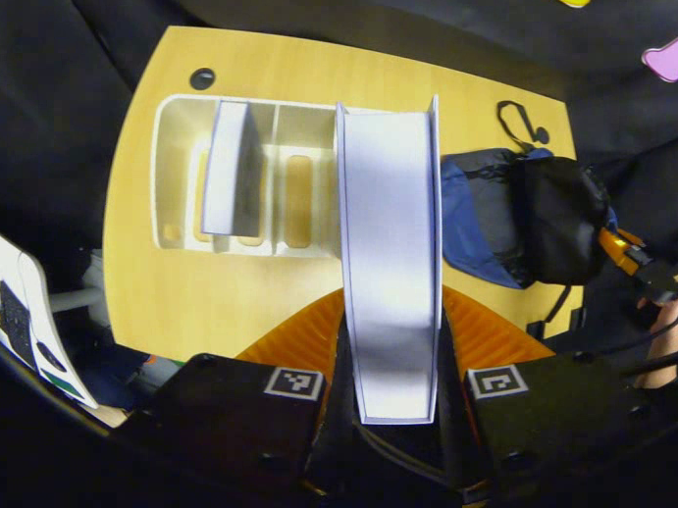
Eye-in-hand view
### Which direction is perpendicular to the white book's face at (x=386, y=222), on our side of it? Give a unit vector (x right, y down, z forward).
[-0.09, 0.20, -0.98]

